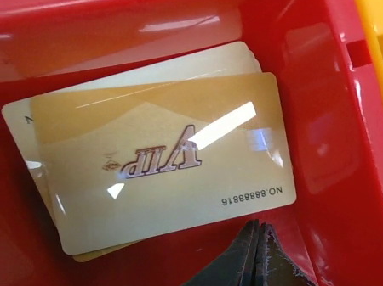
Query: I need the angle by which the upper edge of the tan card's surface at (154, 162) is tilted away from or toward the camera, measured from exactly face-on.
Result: Away by 1 degree.
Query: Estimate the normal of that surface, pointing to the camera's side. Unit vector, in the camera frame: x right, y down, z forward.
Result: [0.08, -0.08, -0.99]
